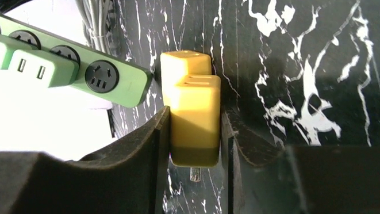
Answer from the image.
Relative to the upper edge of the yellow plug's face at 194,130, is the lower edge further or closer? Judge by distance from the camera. further
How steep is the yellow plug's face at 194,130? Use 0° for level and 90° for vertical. 60°
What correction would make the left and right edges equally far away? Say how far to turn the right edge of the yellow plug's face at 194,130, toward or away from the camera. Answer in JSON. {"turn": "away", "degrees": 3}
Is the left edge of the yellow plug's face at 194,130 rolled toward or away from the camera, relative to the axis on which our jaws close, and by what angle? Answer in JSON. {"direction": "none", "degrees": 0}
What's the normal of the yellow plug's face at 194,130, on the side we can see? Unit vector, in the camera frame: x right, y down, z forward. (-0.06, 0.25, -0.97)
